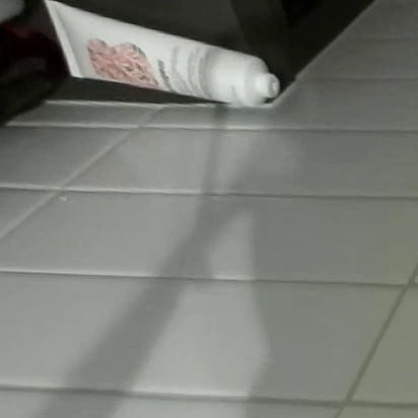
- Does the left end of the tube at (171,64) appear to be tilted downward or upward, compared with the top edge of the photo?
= Upward.
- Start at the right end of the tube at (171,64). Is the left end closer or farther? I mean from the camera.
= Farther.
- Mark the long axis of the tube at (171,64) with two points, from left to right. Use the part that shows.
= (46,38) and (279,87)
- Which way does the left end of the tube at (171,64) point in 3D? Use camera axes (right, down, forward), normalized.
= [-0.79, -0.16, 0.59]
